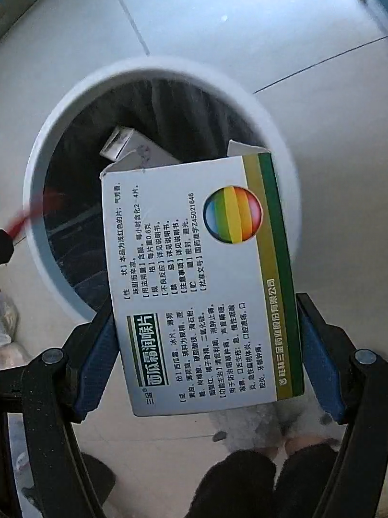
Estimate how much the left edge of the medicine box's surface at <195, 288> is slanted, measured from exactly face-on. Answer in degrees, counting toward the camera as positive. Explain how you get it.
Normal (right, down, forward): [0.04, -0.07, -1.00]
Result: 3
